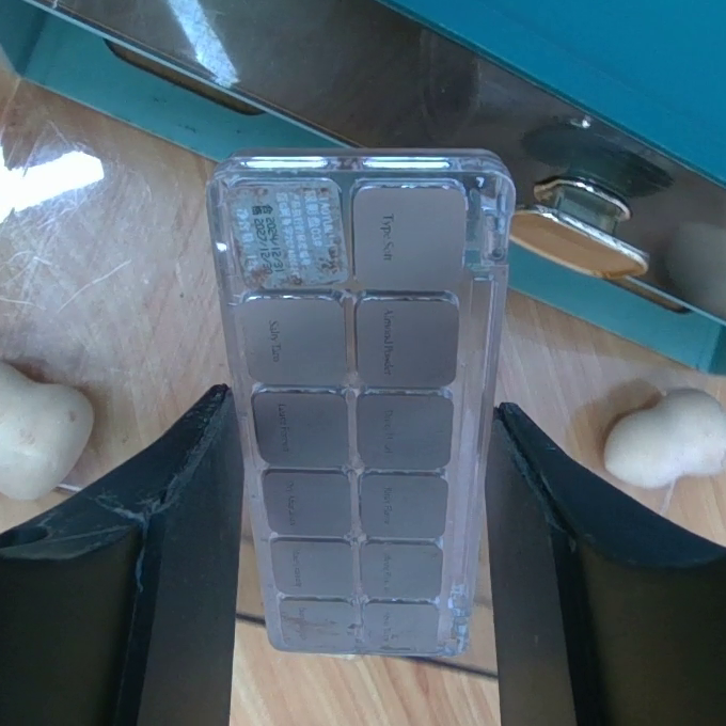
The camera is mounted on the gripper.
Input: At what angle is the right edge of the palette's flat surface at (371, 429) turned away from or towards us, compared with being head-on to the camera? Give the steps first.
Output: Normal (right, down, forward): x=-0.01, y=0.49, z=-0.87
Result: 0°
